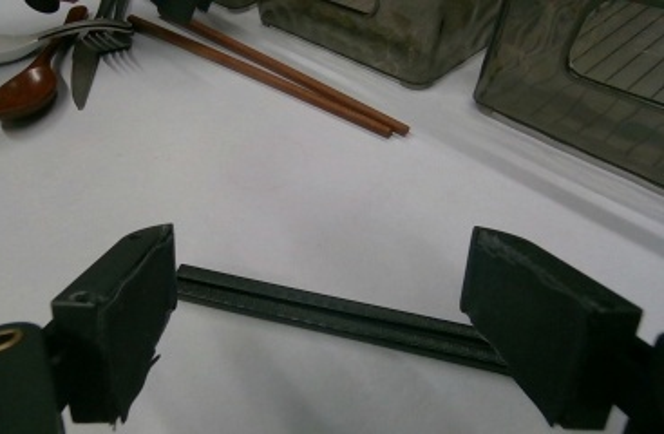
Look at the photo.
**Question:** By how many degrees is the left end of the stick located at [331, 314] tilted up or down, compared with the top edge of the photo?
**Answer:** up by 12 degrees

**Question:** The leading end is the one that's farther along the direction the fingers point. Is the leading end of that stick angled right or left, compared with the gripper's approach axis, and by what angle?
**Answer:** left by 72 degrees

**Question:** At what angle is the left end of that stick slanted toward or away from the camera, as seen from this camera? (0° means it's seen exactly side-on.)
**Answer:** away by 7 degrees

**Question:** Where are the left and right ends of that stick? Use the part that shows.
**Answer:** [176, 280] and [509, 352]

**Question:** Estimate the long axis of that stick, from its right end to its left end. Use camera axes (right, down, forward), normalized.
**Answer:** x=-0.98, y=-0.15, z=0.14

